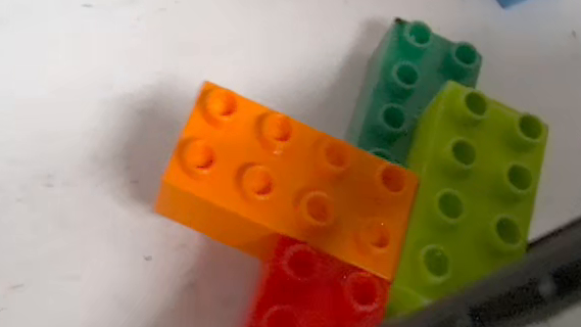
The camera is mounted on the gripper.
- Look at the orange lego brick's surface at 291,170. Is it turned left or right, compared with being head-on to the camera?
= right
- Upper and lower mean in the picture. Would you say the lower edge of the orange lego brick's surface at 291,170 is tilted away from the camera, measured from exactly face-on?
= no
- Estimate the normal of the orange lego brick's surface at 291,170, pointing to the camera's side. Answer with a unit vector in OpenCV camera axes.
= [0.23, -0.44, -0.87]
